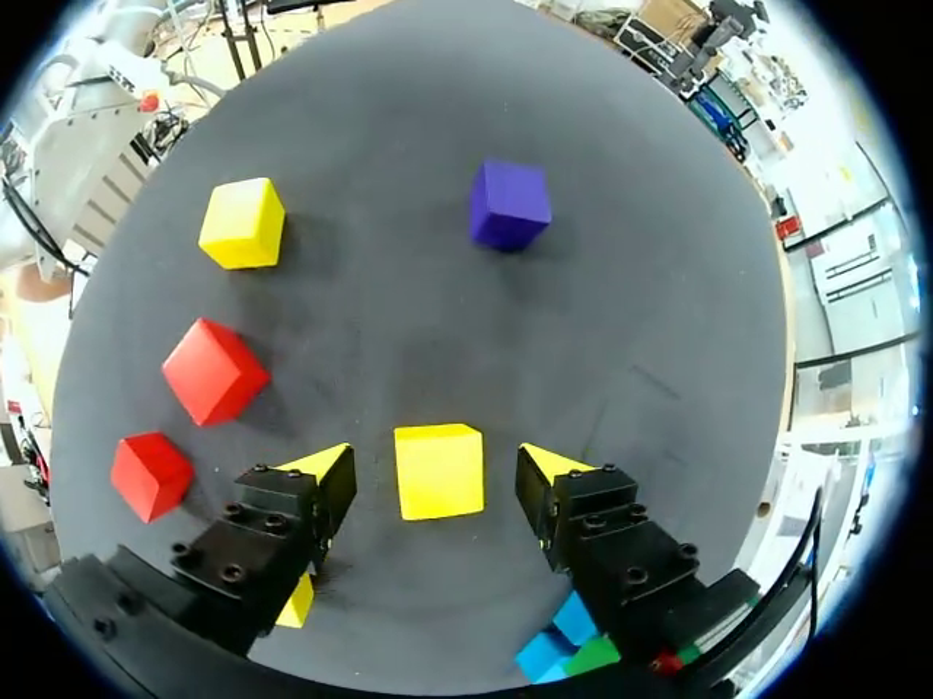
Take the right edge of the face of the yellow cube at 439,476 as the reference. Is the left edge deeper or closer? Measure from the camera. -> closer
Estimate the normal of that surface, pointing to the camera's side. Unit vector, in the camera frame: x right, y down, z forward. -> x=0.22, y=-0.13, z=-0.97
